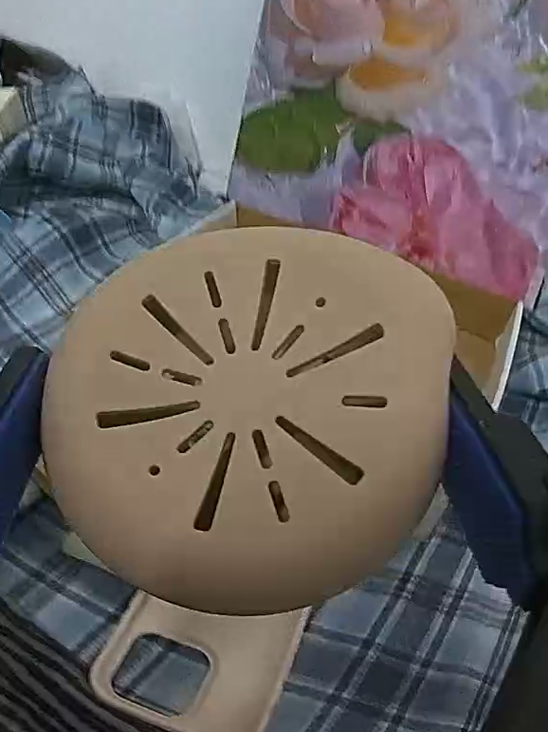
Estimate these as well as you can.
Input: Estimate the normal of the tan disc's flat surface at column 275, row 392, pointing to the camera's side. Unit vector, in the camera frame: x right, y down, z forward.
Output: (-0.12, -0.43, -0.89)
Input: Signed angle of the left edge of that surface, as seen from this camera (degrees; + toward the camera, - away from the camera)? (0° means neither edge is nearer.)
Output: -7
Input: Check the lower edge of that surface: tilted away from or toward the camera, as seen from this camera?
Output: toward the camera
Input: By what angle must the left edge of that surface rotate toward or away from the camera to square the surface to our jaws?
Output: turn it 11° toward the camera
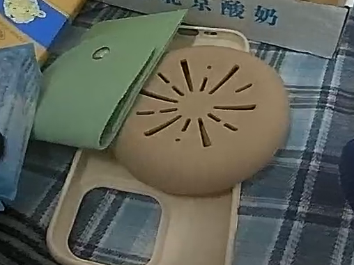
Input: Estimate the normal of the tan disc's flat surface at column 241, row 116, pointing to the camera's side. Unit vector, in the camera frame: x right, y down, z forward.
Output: (-0.21, -0.61, -0.76)
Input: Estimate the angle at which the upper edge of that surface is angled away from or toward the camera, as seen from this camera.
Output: 40° away from the camera
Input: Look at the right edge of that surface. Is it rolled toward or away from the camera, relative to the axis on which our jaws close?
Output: toward the camera
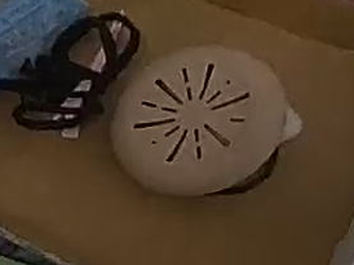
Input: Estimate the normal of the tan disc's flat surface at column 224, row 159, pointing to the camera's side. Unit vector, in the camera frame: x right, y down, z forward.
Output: (-0.34, -0.35, -0.87)
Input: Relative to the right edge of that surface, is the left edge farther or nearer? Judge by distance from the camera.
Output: farther
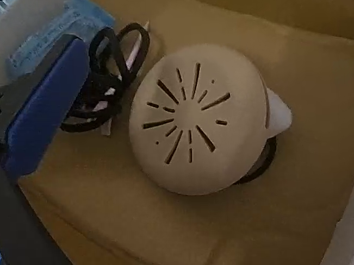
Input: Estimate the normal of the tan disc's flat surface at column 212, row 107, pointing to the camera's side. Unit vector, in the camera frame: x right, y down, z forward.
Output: (-0.61, -0.16, -0.78)
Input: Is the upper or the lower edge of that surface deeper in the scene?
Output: the upper edge
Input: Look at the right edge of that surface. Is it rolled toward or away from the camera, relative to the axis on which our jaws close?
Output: toward the camera
